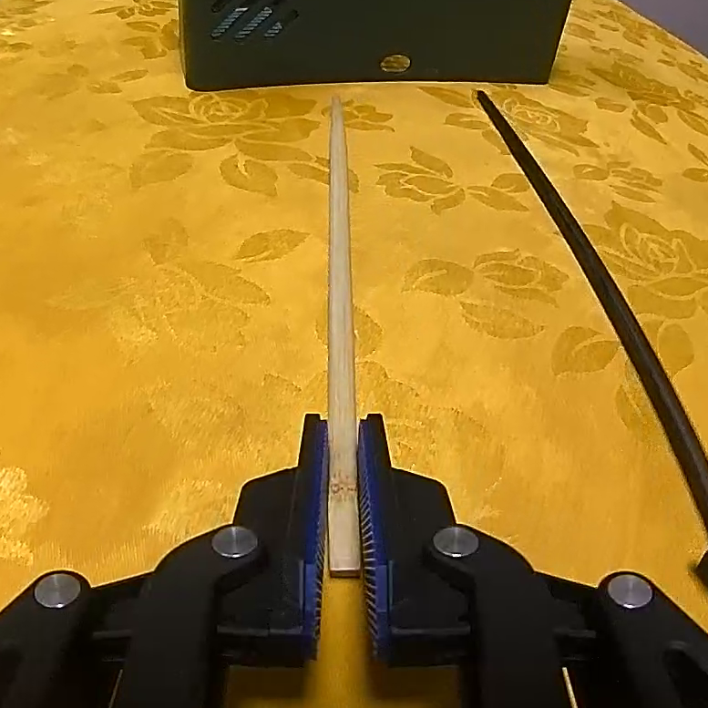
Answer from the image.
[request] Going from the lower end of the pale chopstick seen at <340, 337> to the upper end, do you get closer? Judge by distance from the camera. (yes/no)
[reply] no
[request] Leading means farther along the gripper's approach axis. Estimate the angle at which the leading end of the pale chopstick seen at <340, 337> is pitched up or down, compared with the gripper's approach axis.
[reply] 31 degrees up
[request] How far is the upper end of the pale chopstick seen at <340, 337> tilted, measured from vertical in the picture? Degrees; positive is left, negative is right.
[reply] 1
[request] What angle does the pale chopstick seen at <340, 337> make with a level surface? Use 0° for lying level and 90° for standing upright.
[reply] 1 degree
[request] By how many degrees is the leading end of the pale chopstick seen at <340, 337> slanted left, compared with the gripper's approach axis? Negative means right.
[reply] 0
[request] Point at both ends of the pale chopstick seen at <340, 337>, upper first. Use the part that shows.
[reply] <337, 97> and <343, 575>
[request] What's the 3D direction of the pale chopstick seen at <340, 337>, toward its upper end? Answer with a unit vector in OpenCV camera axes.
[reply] [-0.03, -0.78, 0.62]
